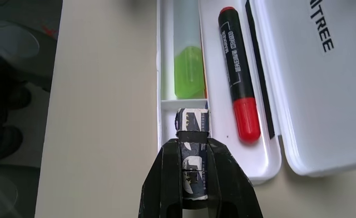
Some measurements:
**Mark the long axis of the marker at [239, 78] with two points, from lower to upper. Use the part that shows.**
[251, 143] and [226, 7]

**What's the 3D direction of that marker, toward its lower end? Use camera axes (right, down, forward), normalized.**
x=0.07, y=0.91, z=-0.40

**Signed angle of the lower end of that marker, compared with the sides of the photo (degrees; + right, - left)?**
10

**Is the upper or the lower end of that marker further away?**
Upper

